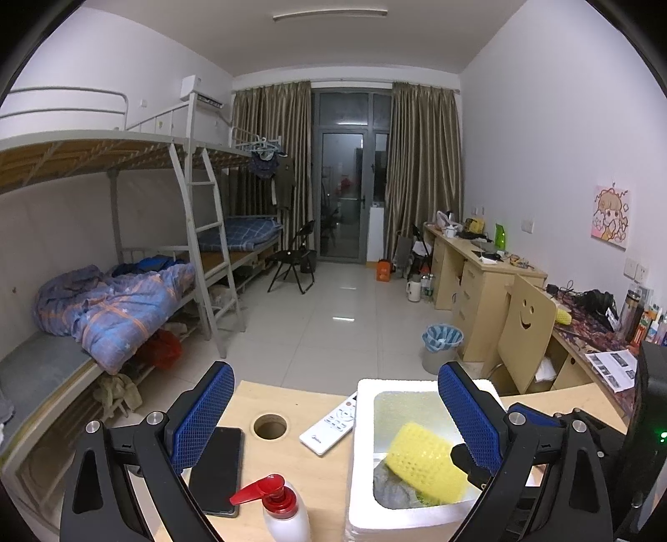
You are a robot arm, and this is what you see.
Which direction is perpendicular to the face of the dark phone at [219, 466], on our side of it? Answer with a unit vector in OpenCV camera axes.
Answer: [0.01, -0.95, -0.33]
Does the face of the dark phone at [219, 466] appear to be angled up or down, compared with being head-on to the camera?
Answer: Up.
